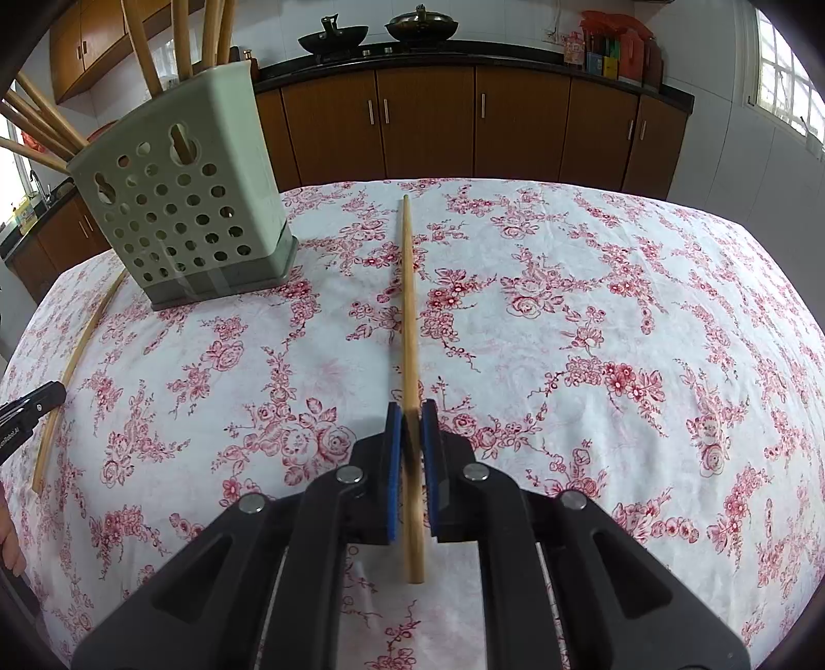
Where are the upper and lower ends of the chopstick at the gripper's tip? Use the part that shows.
(406,195) and (414,583)
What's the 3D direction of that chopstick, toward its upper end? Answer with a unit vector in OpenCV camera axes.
x=-0.02, y=-0.77, z=0.64
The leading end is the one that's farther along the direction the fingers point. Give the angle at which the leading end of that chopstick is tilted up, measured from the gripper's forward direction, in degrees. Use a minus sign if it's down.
36
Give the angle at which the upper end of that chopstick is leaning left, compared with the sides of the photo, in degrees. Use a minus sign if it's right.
1
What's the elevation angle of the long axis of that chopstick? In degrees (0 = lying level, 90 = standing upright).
0°
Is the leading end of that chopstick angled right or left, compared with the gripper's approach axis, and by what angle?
1° left
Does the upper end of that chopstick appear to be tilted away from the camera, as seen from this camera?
yes
